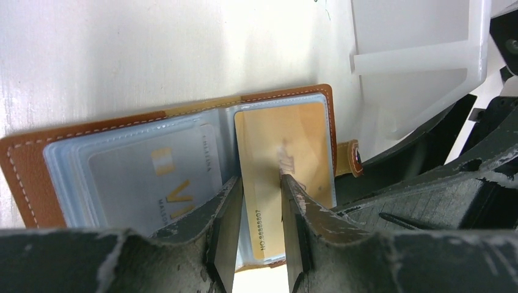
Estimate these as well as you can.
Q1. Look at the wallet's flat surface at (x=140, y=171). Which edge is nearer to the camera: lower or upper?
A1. upper

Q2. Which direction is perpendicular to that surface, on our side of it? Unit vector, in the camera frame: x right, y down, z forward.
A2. [0.50, 0.10, -0.86]

